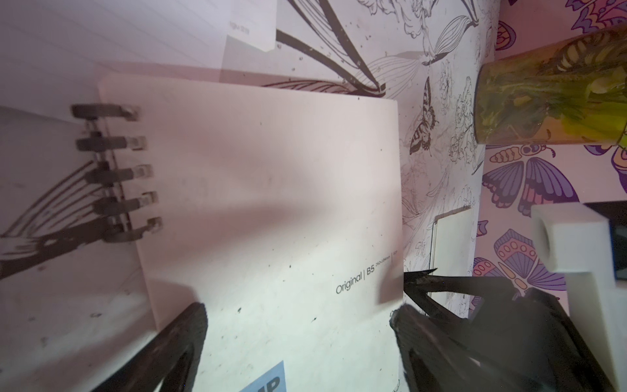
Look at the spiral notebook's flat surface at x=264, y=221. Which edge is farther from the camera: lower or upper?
lower
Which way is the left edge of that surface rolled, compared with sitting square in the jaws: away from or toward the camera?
toward
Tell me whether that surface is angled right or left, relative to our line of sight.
right
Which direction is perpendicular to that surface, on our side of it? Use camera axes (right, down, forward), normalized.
x=0.61, y=0.12, z=-0.79
